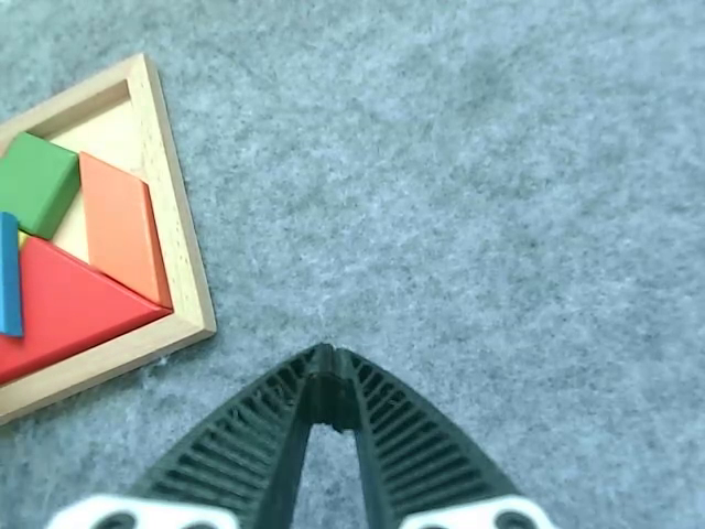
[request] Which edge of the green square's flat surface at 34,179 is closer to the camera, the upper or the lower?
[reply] lower
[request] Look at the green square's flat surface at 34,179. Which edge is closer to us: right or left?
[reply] right
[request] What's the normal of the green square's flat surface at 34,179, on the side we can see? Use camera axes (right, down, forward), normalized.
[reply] (-0.26, -0.26, -0.93)
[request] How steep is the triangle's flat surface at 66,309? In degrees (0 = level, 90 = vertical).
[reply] 0 deg
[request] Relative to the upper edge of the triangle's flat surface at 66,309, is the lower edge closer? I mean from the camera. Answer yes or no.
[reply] yes
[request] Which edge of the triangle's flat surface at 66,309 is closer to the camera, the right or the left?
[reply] right
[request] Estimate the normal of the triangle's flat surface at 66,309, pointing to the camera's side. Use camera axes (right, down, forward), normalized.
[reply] (-0.28, -0.26, -0.92)
